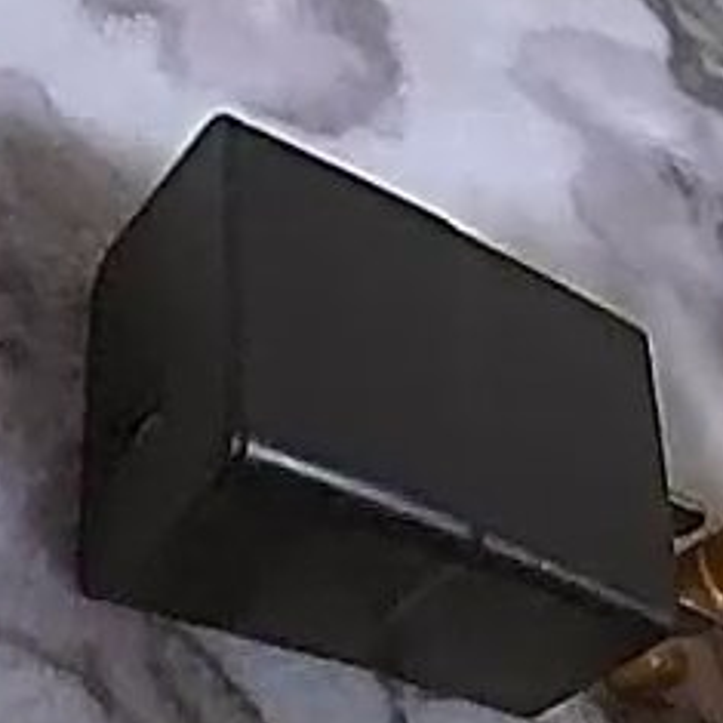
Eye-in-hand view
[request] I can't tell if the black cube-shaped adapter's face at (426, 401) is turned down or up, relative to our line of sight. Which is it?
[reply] up
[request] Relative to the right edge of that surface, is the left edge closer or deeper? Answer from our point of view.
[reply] closer
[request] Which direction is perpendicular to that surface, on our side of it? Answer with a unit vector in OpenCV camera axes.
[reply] x=0.58, y=-0.49, z=-0.65
